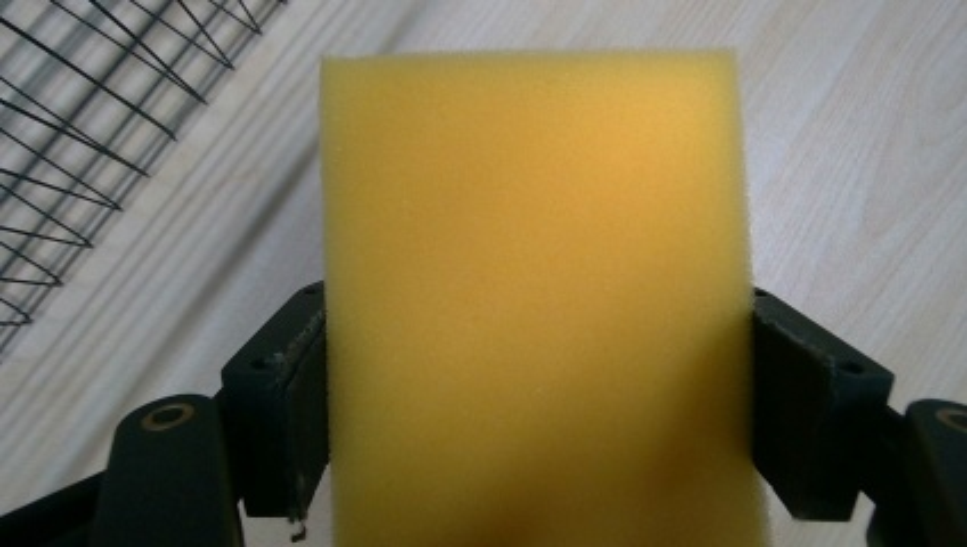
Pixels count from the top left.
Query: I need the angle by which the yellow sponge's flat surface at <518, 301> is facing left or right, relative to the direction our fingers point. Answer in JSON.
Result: {"direction": "right", "degrees": 2}
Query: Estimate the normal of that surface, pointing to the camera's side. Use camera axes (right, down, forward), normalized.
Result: (0.03, 0.02, -1.00)
